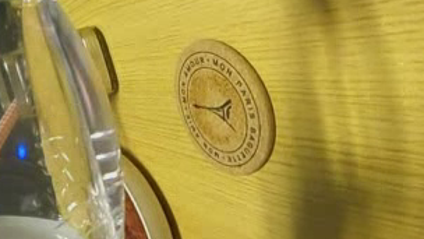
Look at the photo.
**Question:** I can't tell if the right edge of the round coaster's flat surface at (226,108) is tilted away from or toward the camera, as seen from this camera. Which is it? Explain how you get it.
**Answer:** Normal (right, down, forward): [-0.82, 0.32, -0.49]
Result: toward

